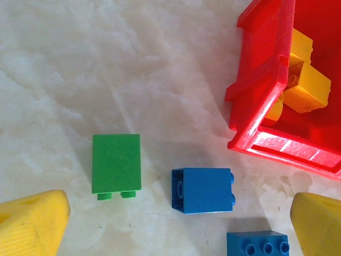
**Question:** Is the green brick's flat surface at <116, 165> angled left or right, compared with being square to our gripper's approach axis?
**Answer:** Right.

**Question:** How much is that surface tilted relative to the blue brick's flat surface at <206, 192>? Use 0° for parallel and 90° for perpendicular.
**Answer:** 1 degree.

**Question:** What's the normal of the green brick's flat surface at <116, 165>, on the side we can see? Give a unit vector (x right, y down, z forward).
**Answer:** x=0.25, y=-0.20, z=-0.95

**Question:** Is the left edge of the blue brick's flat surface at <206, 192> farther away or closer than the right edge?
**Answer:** Closer.

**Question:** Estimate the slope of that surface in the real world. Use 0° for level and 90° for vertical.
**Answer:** 1 degree.

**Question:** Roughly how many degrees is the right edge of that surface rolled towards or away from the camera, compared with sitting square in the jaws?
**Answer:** 17 degrees away from the camera.

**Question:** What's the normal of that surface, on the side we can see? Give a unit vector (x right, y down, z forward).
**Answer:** x=0.26, y=-0.22, z=-0.94

